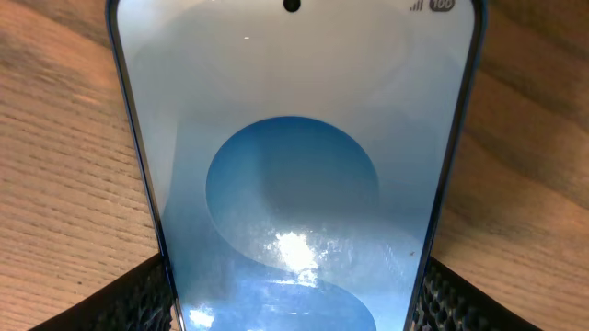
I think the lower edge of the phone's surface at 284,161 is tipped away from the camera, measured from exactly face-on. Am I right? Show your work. Normal (right, down, forward): [-0.04, 0.39, -0.92]
Result: yes
